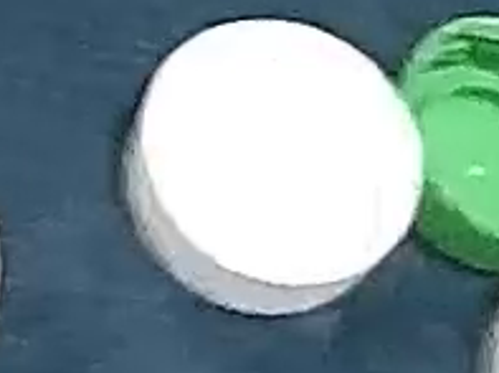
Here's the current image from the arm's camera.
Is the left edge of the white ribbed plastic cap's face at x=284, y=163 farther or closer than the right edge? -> closer
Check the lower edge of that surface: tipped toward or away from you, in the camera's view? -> toward
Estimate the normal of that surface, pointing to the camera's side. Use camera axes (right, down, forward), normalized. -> x=0.25, y=-0.36, z=-0.90
